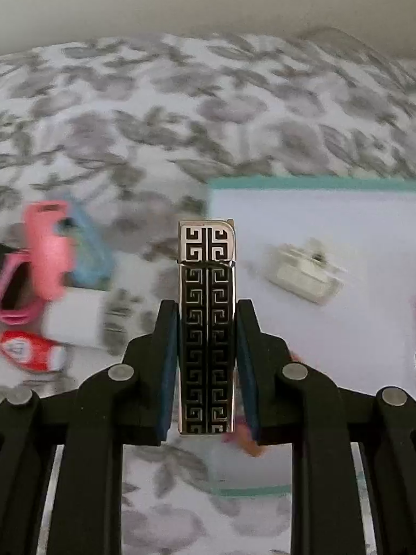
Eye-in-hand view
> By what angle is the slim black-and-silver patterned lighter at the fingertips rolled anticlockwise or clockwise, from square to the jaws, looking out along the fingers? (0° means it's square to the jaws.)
anticlockwise by 1 deg
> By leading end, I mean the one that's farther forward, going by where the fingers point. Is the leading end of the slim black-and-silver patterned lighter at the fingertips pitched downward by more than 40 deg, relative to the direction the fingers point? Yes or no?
no
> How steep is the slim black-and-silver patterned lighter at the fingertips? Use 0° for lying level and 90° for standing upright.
16 deg
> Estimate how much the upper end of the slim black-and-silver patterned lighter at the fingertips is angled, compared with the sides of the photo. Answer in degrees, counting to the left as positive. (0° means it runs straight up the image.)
1
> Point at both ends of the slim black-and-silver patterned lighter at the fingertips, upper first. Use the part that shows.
206,219 and 208,435
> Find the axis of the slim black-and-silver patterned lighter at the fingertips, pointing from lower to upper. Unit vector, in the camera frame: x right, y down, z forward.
x=-0.01, y=-1.00, z=0.02
